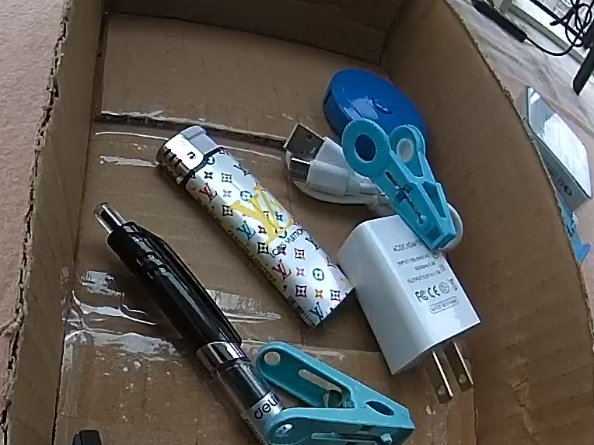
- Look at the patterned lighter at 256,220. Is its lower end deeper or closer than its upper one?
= Closer.
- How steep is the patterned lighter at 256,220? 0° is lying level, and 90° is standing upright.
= 0°.
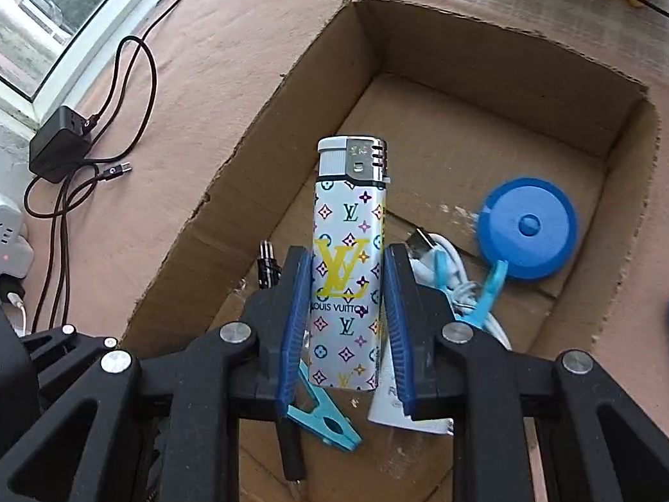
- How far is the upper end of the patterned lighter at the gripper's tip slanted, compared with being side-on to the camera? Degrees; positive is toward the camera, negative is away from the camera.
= 4
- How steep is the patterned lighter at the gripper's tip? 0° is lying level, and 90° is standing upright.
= 12°.
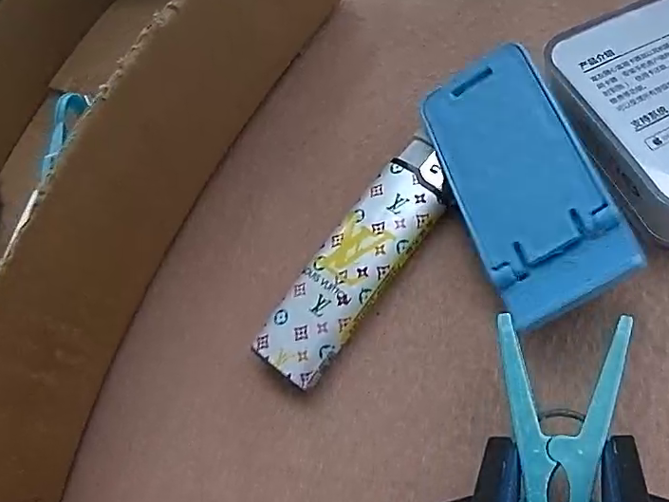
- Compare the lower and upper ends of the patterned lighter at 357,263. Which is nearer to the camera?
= The lower end.
